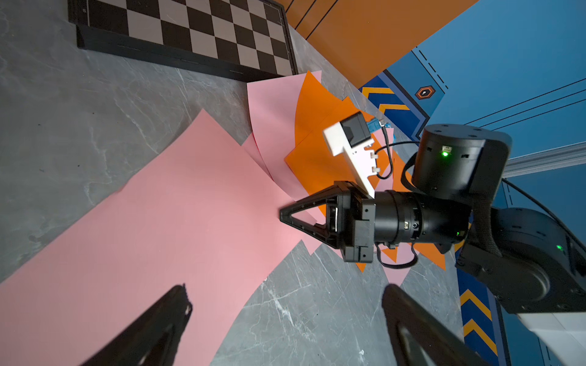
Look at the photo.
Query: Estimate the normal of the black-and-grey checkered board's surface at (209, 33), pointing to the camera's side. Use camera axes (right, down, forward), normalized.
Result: x=0.58, y=-0.22, z=-0.79
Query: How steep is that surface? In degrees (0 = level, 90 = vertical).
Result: 1°
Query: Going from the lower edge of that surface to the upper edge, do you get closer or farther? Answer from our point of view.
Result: farther
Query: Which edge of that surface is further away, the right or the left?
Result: the right edge
